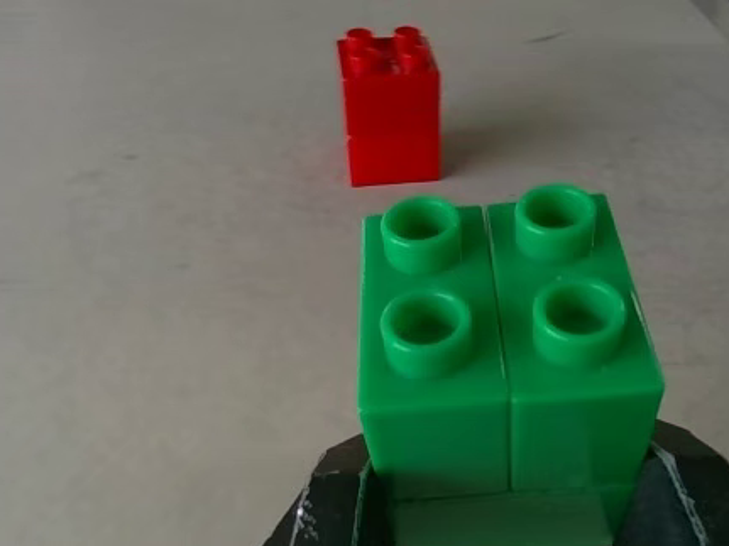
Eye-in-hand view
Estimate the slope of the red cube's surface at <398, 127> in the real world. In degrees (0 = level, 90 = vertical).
83 degrees

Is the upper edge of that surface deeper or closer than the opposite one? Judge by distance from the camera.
Closer

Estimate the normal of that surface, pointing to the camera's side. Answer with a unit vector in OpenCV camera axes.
[-0.02, 0.52, -0.85]

